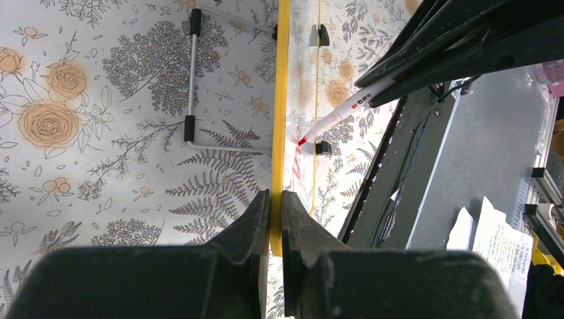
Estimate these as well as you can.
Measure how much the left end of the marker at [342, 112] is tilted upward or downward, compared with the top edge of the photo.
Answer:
36° downward
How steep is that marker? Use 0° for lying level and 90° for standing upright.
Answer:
43°
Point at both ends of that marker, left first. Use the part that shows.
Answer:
[298, 144] and [391, 76]
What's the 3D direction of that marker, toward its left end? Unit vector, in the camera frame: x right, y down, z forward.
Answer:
(-0.77, 0.56, 0.30)
